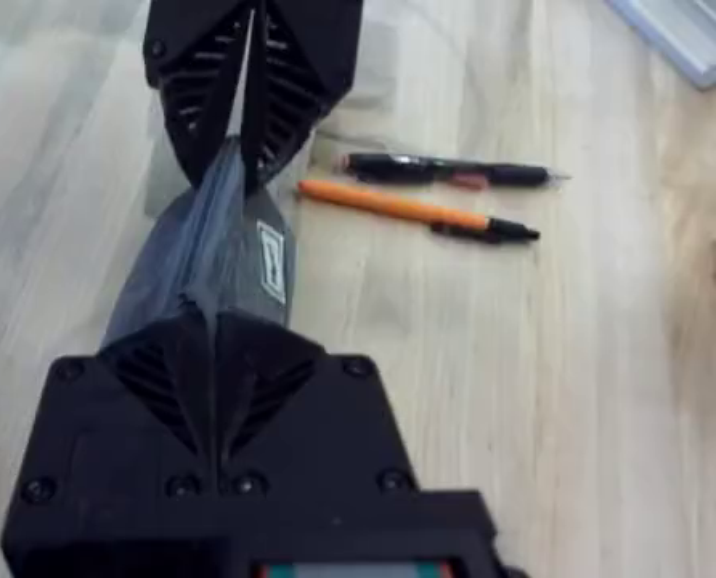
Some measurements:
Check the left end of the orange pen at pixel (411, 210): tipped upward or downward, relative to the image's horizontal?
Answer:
Up.
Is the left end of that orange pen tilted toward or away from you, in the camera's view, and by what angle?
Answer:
18° toward.
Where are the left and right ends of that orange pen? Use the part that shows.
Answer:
(299, 182) and (537, 241)
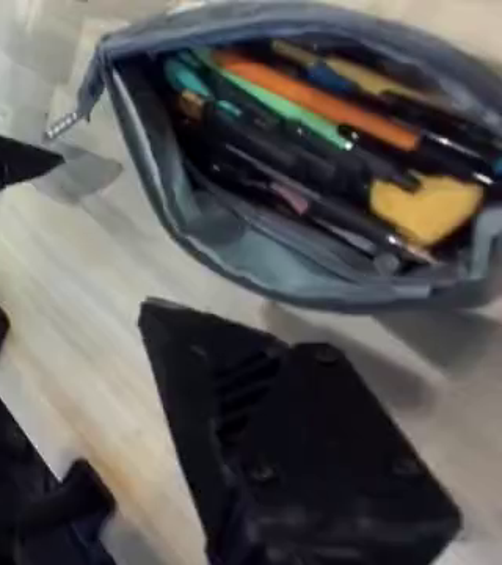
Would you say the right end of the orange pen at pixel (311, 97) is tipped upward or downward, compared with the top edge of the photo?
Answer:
Down.
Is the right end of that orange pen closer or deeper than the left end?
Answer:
Closer.
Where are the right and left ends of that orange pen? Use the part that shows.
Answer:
(420, 145) and (213, 54)
